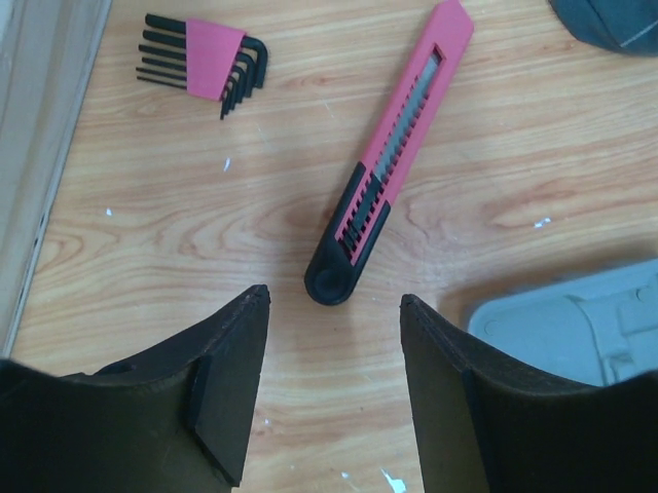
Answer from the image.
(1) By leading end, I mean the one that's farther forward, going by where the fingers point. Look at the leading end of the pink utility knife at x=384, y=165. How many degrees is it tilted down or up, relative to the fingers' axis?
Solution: 38 degrees up
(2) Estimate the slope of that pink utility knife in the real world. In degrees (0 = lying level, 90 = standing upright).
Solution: 4 degrees
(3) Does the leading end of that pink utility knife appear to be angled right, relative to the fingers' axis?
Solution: yep
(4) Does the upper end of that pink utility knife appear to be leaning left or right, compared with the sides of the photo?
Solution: right
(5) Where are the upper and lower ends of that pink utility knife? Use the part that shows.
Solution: x=463, y=2 and x=318, y=301
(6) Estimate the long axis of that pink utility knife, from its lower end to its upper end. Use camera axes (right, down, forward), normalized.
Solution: [0.44, -0.90, 0.03]
